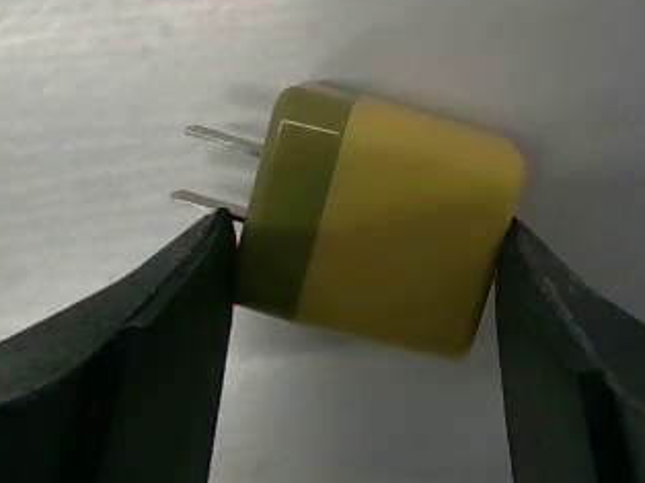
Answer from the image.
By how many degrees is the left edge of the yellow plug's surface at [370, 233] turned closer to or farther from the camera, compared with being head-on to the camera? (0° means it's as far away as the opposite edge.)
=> 6° farther
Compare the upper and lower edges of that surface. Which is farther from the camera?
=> lower
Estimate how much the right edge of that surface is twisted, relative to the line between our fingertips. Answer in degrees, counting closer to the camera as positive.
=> 3
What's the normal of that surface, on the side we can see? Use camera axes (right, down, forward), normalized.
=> x=-0.15, y=0.22, z=-0.96
